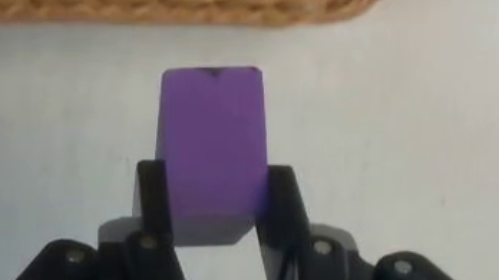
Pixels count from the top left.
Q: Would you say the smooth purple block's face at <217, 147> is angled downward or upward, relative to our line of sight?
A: Up.
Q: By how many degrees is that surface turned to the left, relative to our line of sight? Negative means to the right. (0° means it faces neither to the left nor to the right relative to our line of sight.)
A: -6
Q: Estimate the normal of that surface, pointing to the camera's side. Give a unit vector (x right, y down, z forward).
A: (0.13, -0.34, -0.93)
